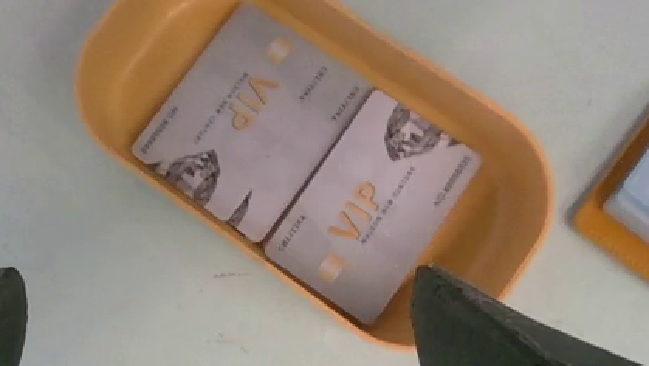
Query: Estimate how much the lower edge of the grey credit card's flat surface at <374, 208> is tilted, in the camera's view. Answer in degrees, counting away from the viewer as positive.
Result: -7
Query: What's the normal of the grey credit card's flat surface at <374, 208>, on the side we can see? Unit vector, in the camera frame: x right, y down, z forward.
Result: [0.06, -0.16, -0.99]
